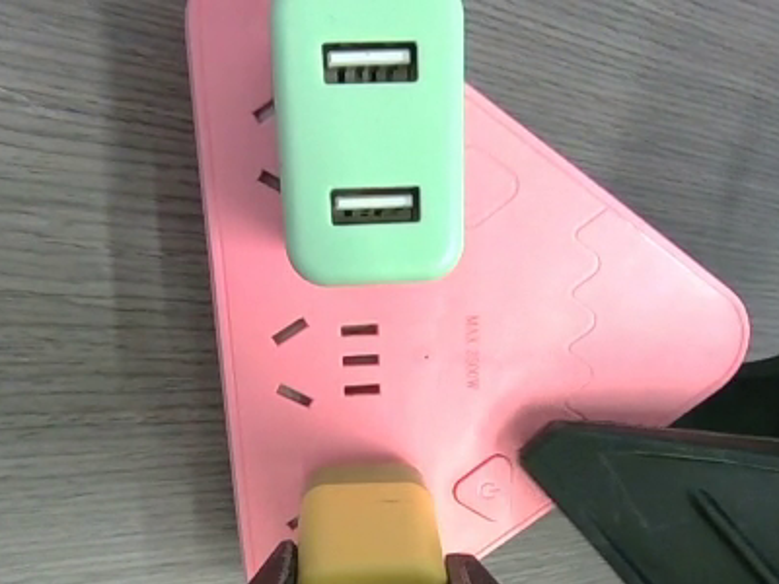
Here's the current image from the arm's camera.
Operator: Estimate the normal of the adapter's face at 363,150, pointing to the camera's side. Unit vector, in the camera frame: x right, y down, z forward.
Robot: (0.06, 0.14, -0.99)
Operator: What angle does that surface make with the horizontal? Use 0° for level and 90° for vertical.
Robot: 28°
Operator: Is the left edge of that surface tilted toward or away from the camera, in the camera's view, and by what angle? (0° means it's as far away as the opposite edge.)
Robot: toward by 2°
